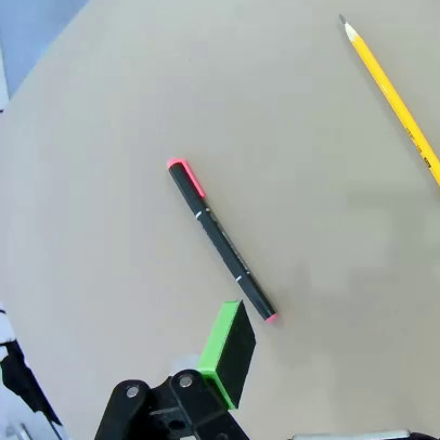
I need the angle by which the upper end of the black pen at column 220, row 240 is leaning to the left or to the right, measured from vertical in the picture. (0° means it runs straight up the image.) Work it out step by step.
Ends: upper column 172, row 158; lower column 273, row 320
Result: 32° left
